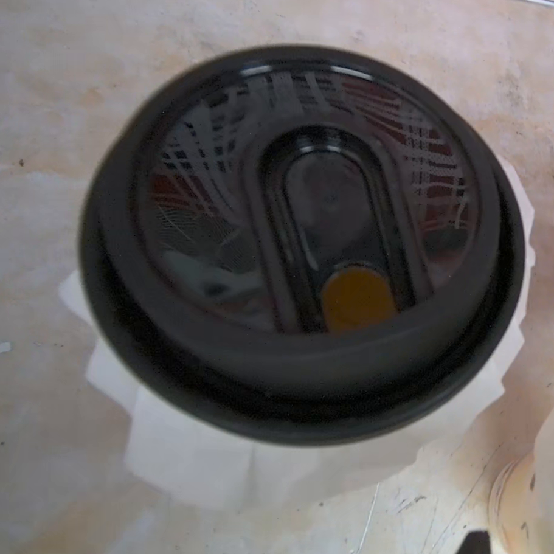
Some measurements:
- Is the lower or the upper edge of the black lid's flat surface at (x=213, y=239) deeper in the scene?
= The upper edge
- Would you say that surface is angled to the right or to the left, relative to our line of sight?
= To the left
